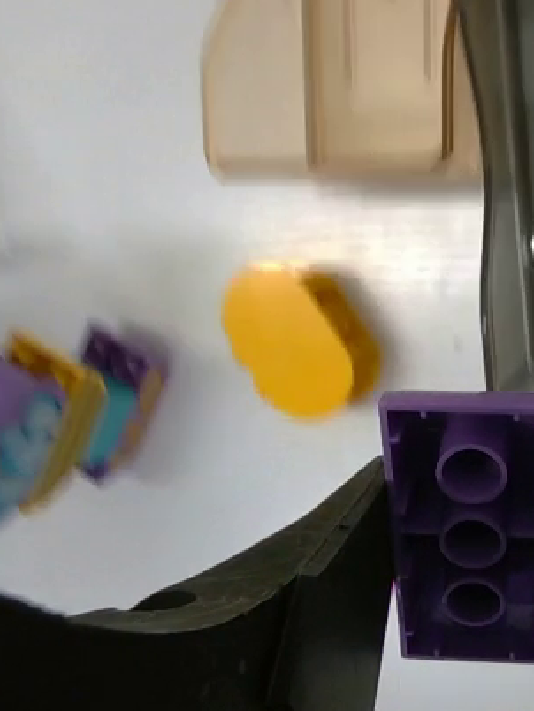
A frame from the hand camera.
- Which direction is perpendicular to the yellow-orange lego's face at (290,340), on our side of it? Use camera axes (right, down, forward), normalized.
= (-0.49, 0.15, -0.86)
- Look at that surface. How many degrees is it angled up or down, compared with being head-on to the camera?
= Down by 9 degrees.
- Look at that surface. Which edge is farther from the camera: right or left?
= Left.
